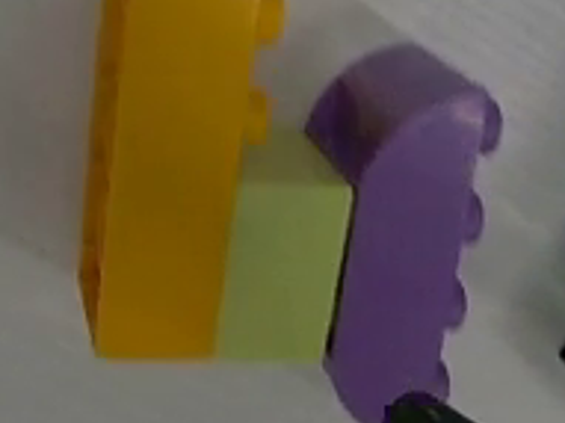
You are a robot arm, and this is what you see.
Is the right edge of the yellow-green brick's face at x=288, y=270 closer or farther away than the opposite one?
Farther away
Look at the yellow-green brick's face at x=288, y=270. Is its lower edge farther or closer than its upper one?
Farther
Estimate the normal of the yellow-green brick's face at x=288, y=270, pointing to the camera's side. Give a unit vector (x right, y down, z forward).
x=0.26, y=0.35, z=-0.90
